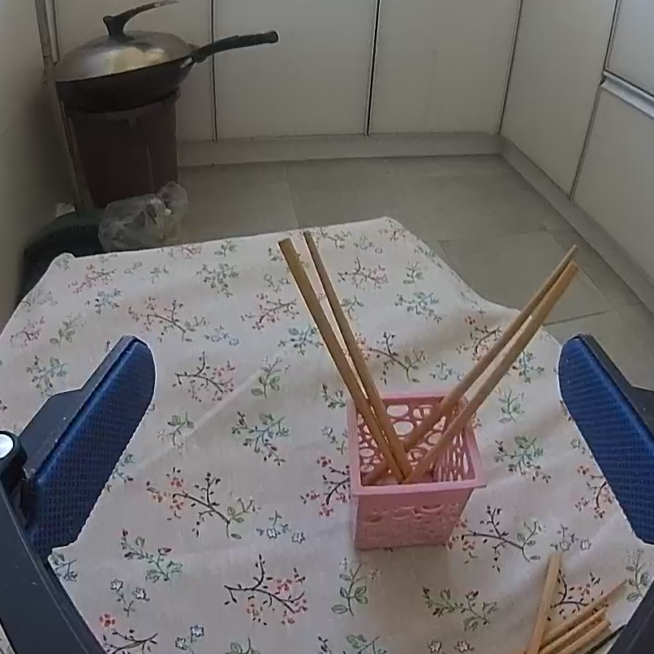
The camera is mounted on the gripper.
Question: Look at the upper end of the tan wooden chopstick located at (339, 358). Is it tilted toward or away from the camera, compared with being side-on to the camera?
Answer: Toward the camera

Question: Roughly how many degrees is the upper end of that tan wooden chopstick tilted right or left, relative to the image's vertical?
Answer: 26° left

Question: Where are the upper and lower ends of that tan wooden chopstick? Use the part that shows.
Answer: (283, 238) and (398, 474)

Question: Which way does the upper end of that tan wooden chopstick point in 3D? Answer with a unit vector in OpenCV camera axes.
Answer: [-0.42, -0.89, -0.21]

